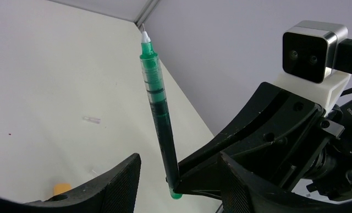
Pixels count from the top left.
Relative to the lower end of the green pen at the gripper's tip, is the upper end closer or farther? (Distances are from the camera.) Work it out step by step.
Ends: upper (142,25); lower (177,198)
Axis, lower to upper (right, down, forward): [-0.13, -0.87, -0.48]
Result: closer
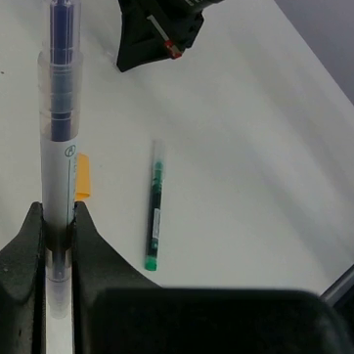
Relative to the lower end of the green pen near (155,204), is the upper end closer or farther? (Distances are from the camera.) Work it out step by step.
Ends: upper (160,140); lower (150,270)
Axis, lower to upper (right, down, forward): [0.03, -0.84, 0.55]
Result: farther
